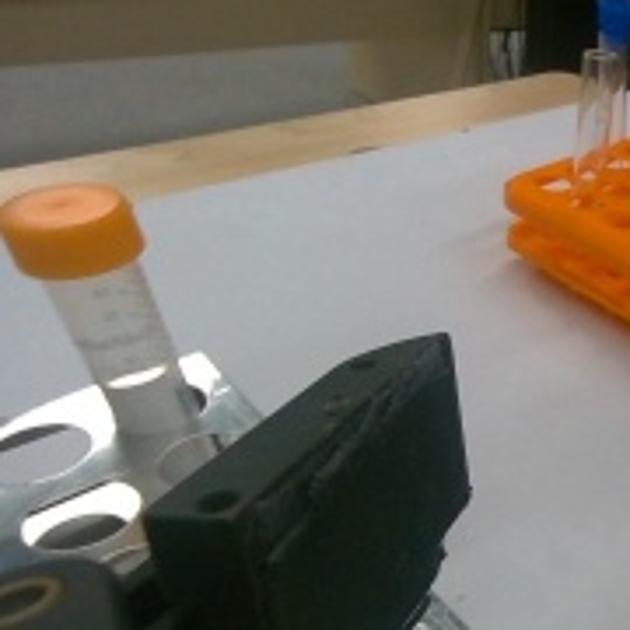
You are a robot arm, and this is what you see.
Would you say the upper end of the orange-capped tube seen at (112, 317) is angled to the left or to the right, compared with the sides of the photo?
Left.
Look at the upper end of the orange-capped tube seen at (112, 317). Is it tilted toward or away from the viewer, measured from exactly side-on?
Toward.
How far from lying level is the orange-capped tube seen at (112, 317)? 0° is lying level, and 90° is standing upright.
86°.
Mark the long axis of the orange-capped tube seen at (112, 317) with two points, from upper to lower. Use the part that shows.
(51, 187) and (167, 436)
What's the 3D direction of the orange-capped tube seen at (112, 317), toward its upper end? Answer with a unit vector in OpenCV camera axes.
x=-0.17, y=-0.80, z=-0.57
